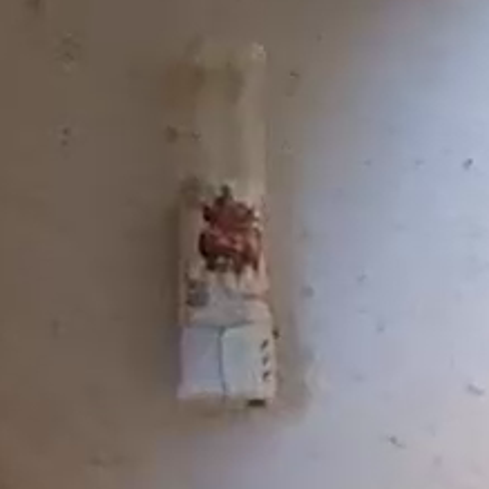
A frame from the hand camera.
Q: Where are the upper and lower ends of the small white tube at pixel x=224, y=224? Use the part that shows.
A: x=229, y=44 and x=225, y=405
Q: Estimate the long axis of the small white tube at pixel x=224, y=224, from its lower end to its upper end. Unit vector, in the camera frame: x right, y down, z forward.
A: [0.01, -0.88, 0.47]
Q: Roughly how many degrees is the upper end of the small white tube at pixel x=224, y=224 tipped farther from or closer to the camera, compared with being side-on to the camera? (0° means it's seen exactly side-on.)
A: 29 deg farther from the camera
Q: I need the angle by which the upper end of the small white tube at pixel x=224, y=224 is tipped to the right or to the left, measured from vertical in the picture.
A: 1 deg to the right
